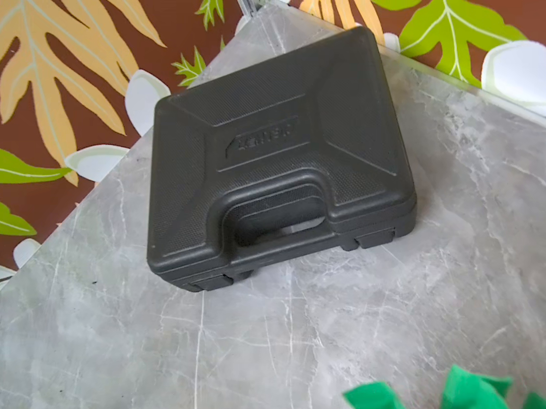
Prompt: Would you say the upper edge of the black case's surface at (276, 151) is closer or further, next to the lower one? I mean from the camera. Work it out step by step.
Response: Normal (right, down, forward): (-0.39, -0.51, -0.77)
Result: further

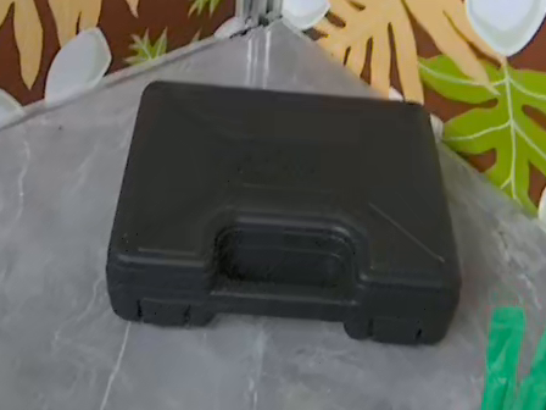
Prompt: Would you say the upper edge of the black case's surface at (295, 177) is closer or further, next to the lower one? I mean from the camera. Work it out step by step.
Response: Normal (right, down, forward): (0.09, -0.71, -0.70)
Result: further

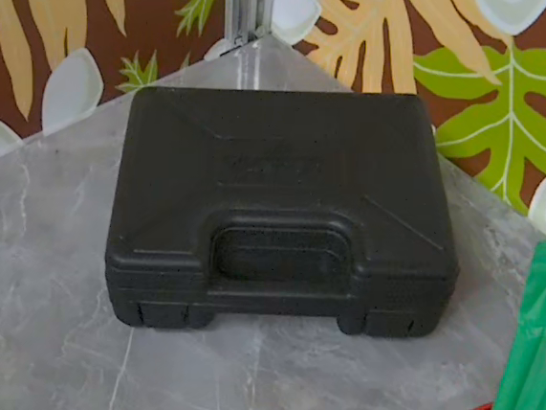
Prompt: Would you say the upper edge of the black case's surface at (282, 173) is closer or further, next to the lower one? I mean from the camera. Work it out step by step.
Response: Normal (right, down, forward): (0.08, -0.76, -0.64)
Result: further

